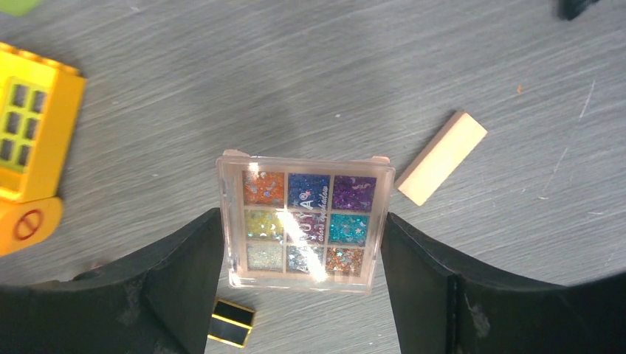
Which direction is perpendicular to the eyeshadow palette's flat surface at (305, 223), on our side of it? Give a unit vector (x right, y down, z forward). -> x=0.00, y=0.44, z=-0.90
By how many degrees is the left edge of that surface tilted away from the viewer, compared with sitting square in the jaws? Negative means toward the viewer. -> 1
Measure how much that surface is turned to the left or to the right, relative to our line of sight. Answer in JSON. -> {"direction": "left", "degrees": 2}
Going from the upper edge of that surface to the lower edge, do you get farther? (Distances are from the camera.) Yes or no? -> yes
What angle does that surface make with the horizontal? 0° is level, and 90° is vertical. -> 13°
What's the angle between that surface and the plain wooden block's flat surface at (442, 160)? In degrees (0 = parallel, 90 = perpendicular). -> 14°
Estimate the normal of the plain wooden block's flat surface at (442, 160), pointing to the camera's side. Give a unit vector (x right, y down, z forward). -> x=-0.02, y=0.20, z=-0.98
